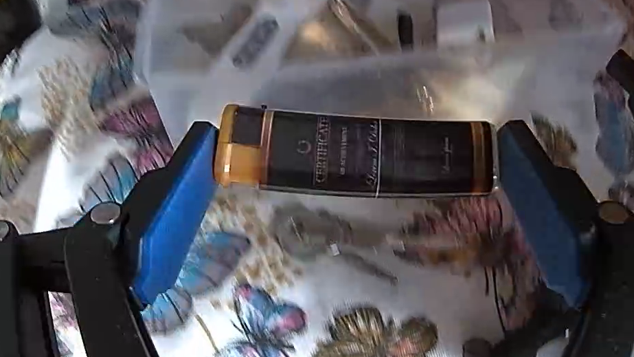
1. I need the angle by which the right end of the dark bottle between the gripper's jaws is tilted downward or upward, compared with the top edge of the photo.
Downward by 3°.
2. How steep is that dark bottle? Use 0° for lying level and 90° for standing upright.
1°.
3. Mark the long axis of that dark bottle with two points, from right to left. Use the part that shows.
<496, 160> and <214, 144>
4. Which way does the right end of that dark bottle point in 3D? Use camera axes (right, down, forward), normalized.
[1.00, 0.07, 0.01]
